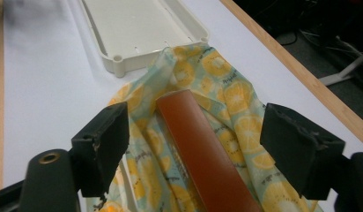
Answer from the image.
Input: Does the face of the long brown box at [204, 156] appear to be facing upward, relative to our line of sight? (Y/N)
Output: Y
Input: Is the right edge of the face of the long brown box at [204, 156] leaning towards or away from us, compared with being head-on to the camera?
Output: Away
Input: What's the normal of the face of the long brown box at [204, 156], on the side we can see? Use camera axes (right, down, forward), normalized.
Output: [0.12, -0.55, -0.83]
